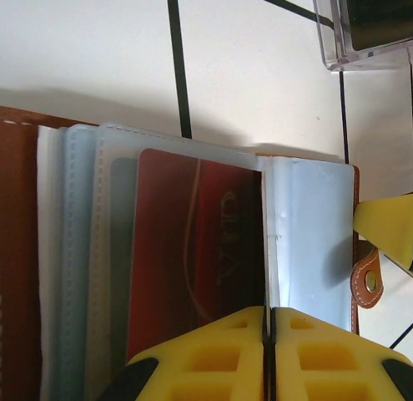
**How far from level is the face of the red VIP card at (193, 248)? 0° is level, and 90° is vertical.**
8 degrees

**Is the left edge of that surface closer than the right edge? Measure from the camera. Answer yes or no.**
Yes

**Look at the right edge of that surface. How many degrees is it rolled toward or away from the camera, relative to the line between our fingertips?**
Away by 54 degrees

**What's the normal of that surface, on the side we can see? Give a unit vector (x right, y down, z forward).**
x=0.68, y=-0.01, z=-0.73

